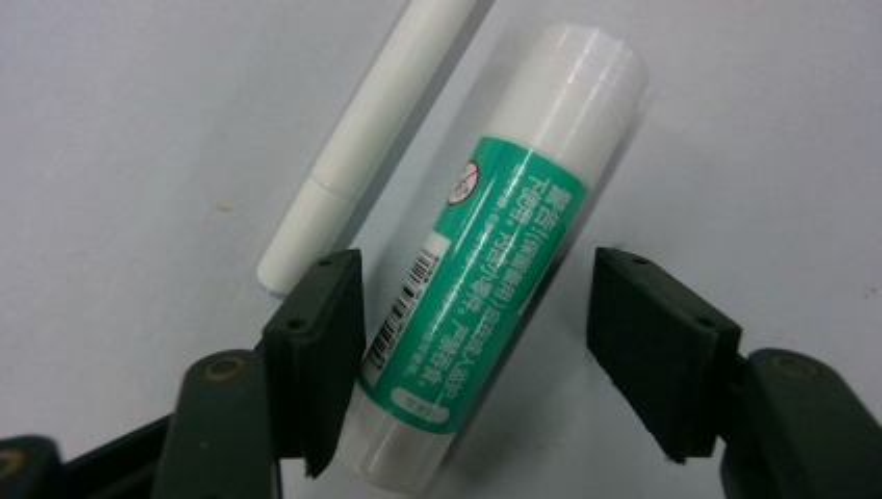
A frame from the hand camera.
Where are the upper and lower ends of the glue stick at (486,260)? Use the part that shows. (601,32) and (372,482)
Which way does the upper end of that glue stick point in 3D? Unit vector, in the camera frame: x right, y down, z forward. (0.45, -0.89, -0.05)
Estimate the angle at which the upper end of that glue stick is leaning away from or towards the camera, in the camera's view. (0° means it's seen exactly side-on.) 2° towards.
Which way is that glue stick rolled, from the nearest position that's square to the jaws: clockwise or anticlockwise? Clockwise.
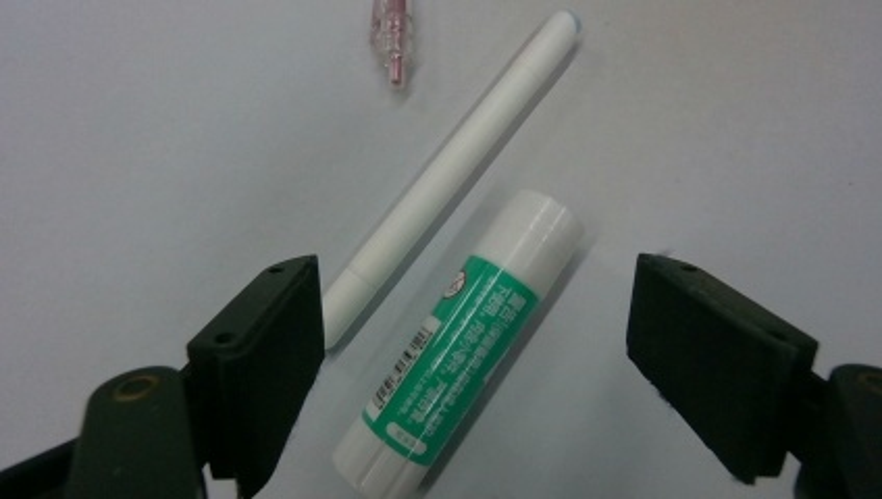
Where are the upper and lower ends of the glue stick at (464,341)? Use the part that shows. (553,200) and (365,495)
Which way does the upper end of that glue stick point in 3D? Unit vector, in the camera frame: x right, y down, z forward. (0.55, -0.82, 0.15)
